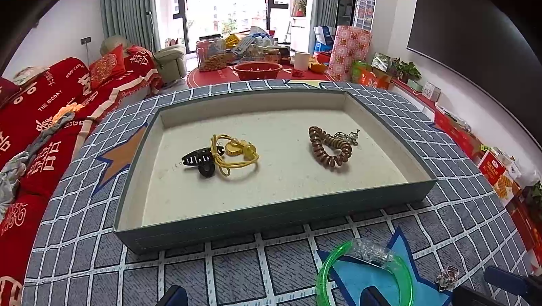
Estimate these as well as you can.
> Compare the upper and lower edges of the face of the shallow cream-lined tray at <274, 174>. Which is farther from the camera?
The upper edge.
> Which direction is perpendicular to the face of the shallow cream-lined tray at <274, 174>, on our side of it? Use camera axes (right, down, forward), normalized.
(0.02, -0.80, -0.60)
